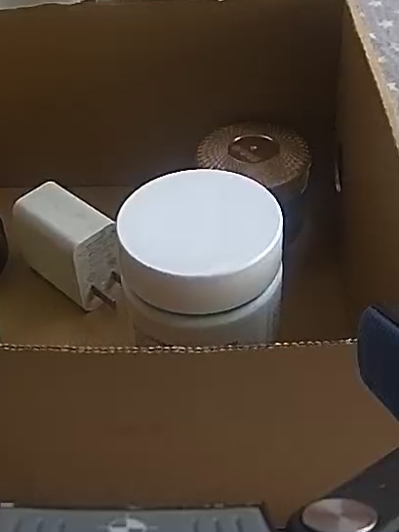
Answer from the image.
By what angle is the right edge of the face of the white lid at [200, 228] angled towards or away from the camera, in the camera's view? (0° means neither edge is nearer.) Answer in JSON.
{"direction": "towards", "degrees": 5}
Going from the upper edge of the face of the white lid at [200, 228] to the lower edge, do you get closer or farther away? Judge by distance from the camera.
closer
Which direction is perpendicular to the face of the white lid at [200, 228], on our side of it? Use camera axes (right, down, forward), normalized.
(-0.06, -0.69, -0.72)
